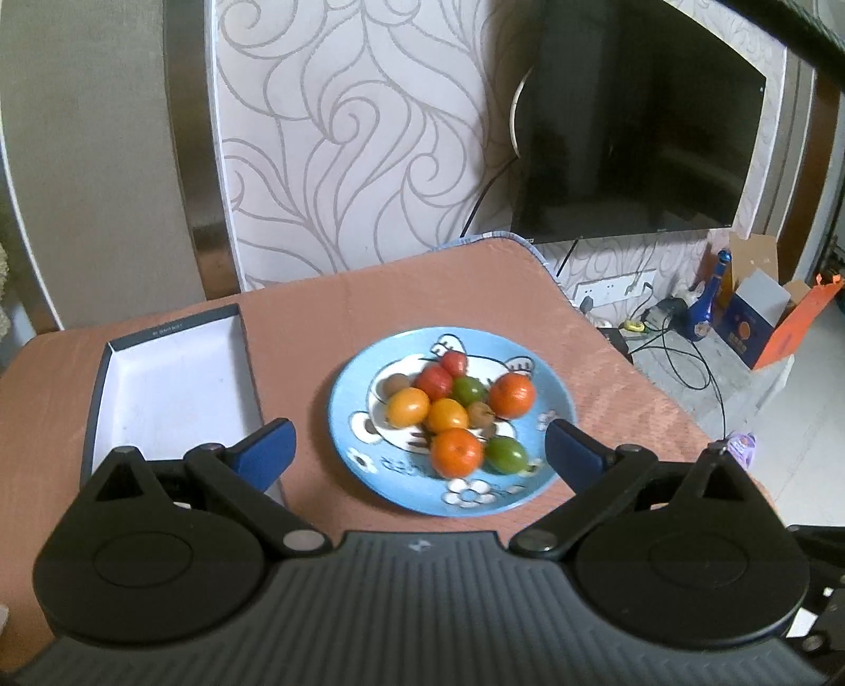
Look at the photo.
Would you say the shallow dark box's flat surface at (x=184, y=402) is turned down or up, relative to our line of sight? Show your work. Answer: Normal (right, down, forward): x=0.05, y=-0.76, z=-0.64
Result: Up
